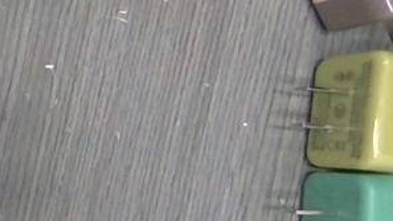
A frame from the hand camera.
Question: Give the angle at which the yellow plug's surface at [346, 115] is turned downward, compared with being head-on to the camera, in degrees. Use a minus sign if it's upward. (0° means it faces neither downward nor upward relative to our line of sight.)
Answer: -9

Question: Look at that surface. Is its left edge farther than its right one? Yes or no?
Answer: Yes.

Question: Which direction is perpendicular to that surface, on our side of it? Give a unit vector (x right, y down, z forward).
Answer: x=-0.80, y=-0.11, z=-0.59

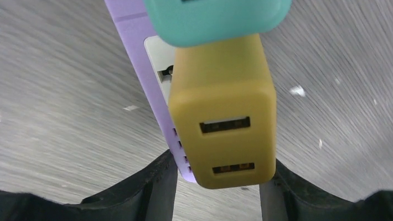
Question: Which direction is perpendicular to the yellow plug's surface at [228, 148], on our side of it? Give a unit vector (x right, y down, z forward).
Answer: x=-0.04, y=0.64, z=-0.77

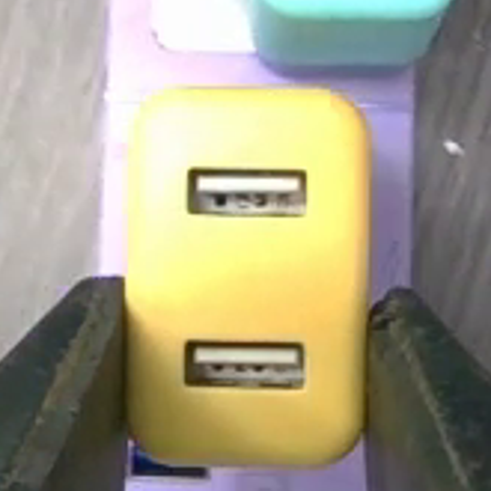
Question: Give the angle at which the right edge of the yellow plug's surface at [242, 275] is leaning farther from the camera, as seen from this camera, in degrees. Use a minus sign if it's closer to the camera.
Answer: -3

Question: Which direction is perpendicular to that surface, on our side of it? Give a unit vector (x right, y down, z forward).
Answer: x=-0.05, y=0.05, z=-1.00

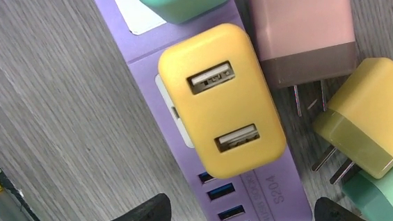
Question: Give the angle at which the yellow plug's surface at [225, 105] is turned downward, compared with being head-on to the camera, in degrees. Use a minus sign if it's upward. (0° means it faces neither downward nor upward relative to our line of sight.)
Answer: 9

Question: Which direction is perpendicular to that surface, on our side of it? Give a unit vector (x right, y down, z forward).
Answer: x=-0.12, y=0.17, z=-0.98

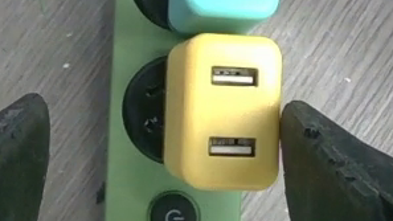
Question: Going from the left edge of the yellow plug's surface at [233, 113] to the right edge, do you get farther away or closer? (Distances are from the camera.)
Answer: Farther away.

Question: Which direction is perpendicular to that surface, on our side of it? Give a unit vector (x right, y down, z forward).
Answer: x=0.16, y=0.02, z=-0.99

